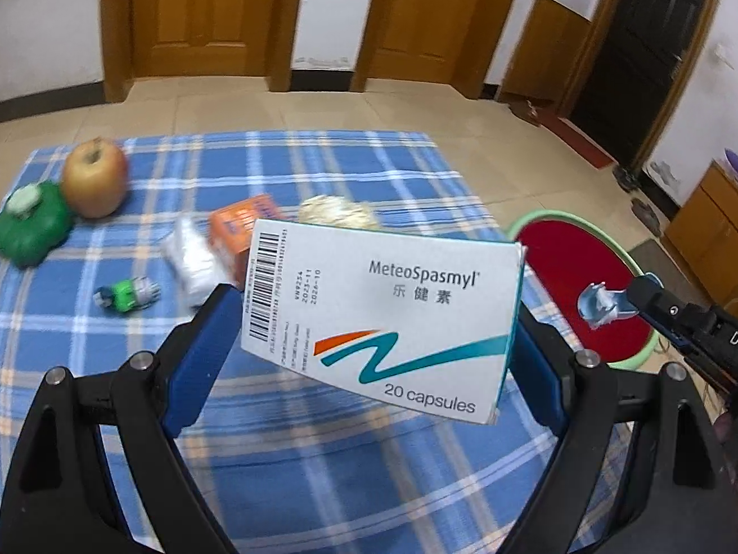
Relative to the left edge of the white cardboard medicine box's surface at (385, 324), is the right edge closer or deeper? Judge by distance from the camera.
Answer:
Closer.
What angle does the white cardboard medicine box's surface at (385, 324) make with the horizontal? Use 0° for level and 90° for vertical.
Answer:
50°.
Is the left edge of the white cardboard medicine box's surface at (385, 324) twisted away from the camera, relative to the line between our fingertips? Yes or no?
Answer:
Yes.
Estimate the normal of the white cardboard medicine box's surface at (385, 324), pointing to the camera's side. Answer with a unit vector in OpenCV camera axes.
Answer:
[-0.43, -0.06, -0.90]
